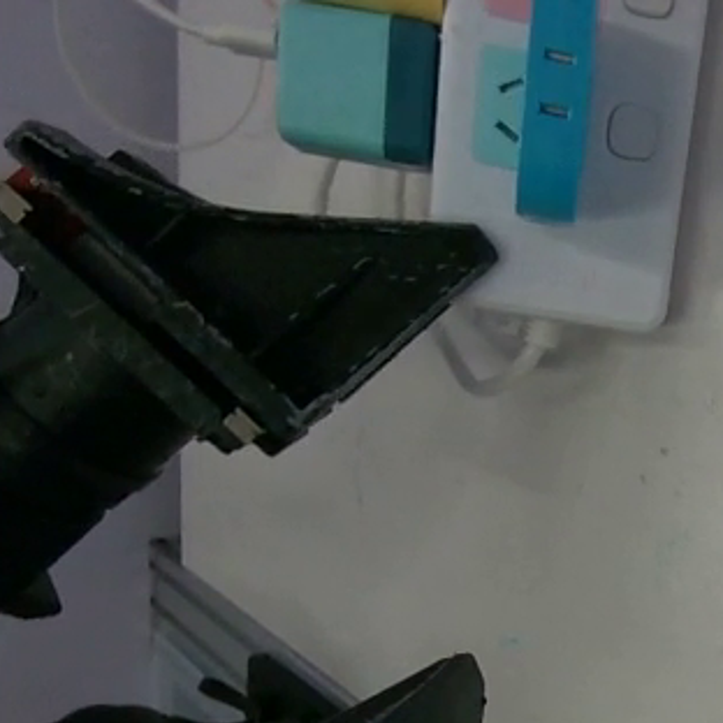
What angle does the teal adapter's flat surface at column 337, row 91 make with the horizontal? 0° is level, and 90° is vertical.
39 degrees
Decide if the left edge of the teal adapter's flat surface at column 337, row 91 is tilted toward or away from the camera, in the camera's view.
Away
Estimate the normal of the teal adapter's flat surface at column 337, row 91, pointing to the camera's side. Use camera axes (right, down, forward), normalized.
(-0.41, 0.13, -0.90)
